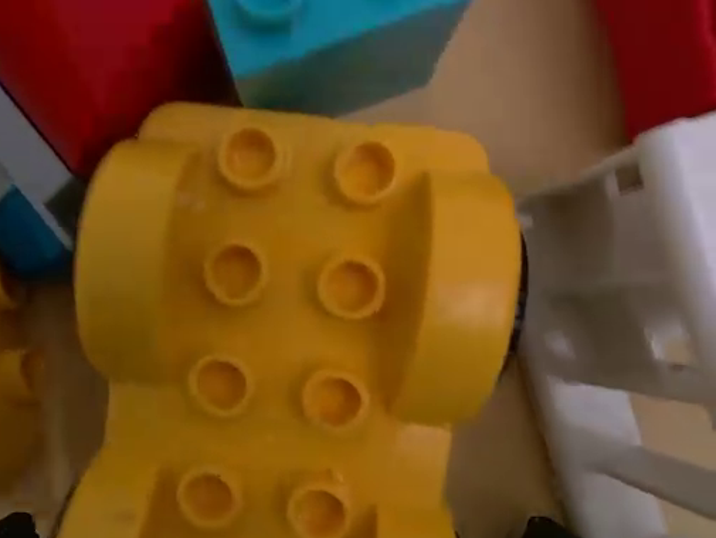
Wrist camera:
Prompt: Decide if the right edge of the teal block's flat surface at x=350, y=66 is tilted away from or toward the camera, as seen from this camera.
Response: Away.

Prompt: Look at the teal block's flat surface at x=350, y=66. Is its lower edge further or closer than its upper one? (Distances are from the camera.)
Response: Further.

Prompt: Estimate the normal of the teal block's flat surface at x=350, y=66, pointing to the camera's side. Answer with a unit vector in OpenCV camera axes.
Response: [0.33, 0.94, -0.07]

